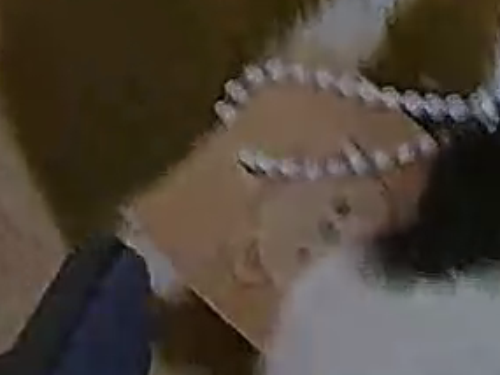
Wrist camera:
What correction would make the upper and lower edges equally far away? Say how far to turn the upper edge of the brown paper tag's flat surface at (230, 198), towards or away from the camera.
turn it 11° towards the camera

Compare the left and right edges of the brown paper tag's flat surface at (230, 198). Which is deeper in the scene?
left

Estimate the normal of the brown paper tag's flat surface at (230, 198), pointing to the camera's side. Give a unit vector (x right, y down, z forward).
(-0.14, -0.21, -0.97)

